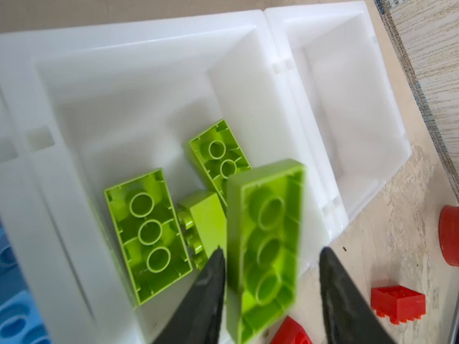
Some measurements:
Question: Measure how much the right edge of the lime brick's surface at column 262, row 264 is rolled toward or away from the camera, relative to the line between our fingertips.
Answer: Away by 27°

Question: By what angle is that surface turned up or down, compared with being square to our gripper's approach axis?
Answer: Up by 19°

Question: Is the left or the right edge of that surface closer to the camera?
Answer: Left

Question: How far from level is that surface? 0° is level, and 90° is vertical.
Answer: 17°

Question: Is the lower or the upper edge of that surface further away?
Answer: Lower

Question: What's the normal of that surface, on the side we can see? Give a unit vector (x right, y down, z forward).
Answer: (0.32, 0.29, -0.90)

